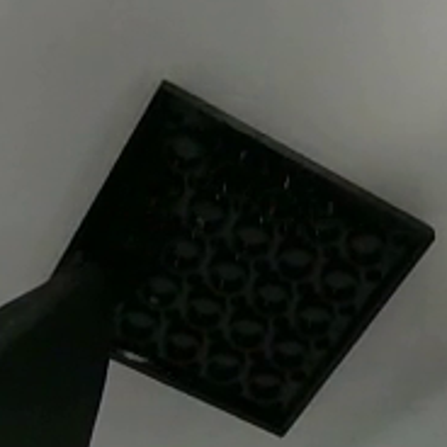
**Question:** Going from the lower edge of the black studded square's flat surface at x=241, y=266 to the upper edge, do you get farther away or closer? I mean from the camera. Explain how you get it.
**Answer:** Normal (right, down, forward): [-0.13, 0.47, -0.88]
Result: Closer.

